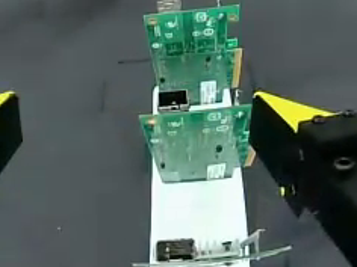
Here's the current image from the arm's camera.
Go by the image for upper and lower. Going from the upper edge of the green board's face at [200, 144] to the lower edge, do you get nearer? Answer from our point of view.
Nope.
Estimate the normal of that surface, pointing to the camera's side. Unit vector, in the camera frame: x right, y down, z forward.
x=0.05, y=0.90, z=-0.44
